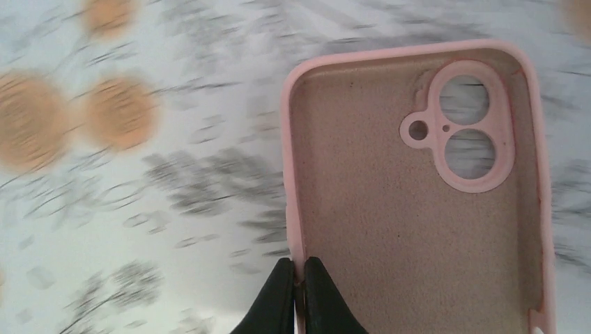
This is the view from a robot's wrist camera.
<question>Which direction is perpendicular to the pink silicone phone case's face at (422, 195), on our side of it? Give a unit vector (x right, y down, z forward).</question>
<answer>x=-0.08, y=0.00, z=-1.00</answer>
